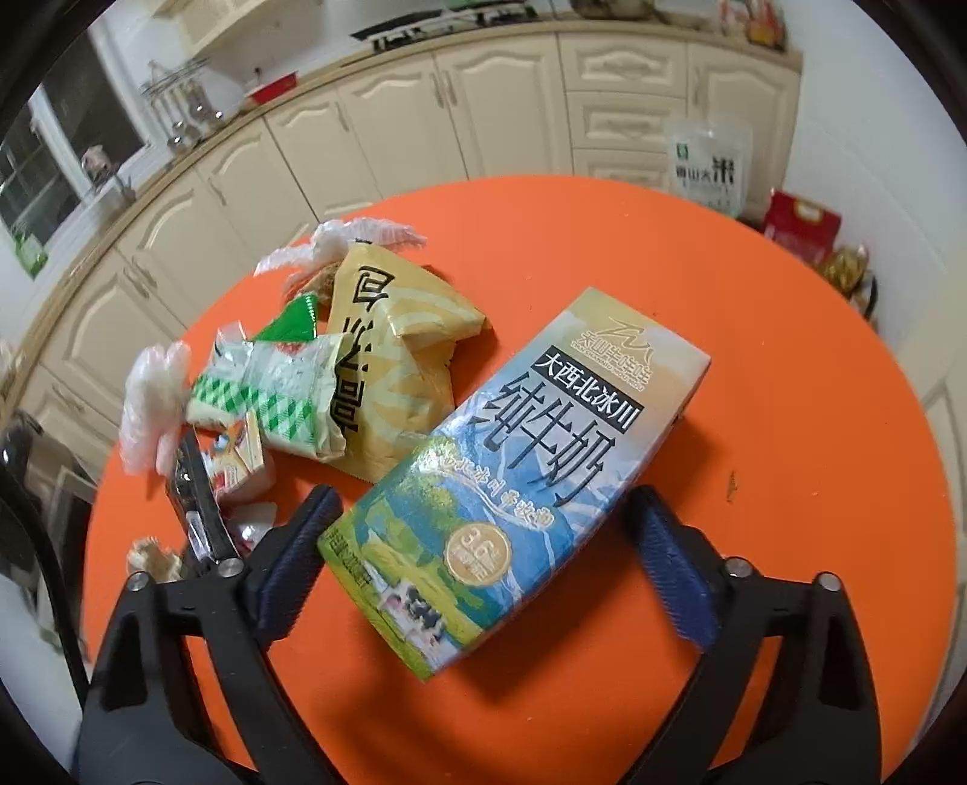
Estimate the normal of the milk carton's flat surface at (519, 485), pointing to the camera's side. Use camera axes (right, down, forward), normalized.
x=-0.10, y=-0.46, z=-0.88
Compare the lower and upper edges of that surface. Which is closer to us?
The lower edge.
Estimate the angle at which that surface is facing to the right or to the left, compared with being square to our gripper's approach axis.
To the left by 9°.
